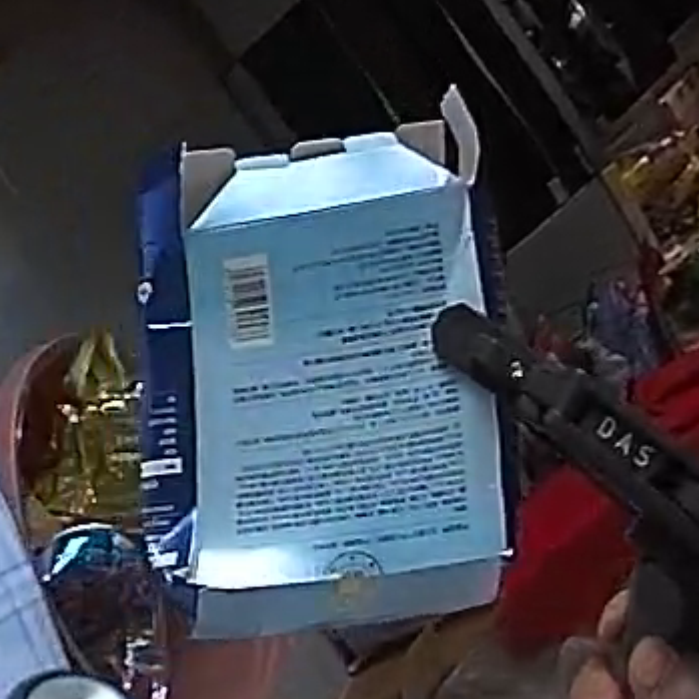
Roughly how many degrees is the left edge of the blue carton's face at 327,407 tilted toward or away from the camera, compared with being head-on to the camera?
away from the camera by 4 degrees
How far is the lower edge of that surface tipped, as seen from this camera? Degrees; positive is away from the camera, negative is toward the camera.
-5
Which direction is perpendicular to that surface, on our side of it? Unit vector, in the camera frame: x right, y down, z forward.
x=-0.05, y=-0.12, z=-0.99
